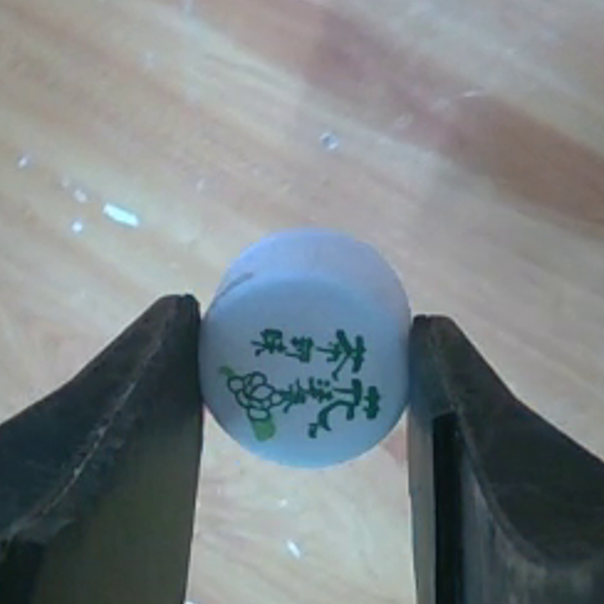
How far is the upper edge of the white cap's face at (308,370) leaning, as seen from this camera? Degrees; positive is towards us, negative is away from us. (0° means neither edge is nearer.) 28
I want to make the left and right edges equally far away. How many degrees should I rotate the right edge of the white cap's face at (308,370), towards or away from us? Turn it 3 deg away from us
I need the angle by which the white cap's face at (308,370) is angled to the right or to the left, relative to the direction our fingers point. 0 deg
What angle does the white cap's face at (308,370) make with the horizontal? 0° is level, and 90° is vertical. 28 deg
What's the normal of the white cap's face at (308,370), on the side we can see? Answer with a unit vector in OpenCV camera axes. (-0.05, 0.41, -0.91)
